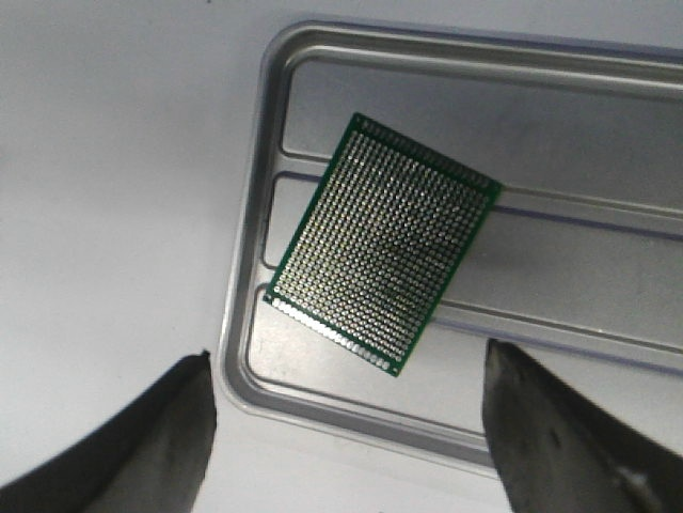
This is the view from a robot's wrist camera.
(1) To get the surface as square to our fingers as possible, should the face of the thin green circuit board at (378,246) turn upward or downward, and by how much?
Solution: turn it 18° downward
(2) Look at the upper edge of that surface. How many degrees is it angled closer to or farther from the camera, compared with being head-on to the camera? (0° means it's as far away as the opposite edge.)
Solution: 3° closer to the camera
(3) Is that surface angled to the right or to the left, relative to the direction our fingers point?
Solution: to the left
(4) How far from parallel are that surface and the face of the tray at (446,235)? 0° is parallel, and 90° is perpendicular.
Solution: 0°
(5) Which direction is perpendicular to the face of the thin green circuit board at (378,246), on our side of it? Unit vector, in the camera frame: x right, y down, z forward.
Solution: x=-0.20, y=0.07, z=-0.98
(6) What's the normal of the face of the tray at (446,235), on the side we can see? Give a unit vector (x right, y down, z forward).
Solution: x=-0.20, y=0.07, z=-0.98
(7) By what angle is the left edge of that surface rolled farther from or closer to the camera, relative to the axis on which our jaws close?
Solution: 11° farther from the camera
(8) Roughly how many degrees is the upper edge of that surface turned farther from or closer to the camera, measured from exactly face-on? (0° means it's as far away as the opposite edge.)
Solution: 2° closer to the camera
